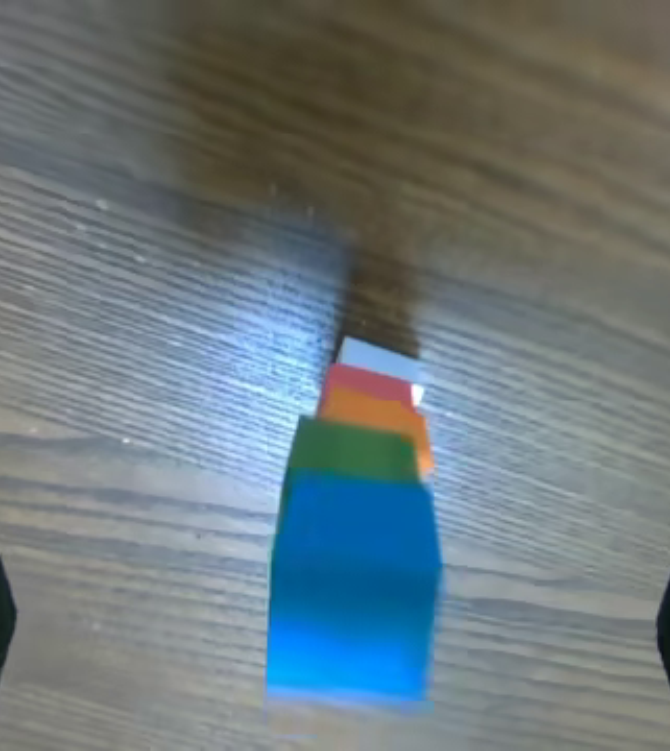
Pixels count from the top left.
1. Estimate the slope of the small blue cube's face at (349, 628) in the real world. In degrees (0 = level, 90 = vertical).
13°
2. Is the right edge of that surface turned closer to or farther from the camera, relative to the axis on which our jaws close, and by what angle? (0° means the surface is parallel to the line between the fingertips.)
1° closer
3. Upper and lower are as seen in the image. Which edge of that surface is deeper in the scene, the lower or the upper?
Lower
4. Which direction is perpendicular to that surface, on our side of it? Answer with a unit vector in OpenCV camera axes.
x=-0.03, y=0.10, z=-0.99
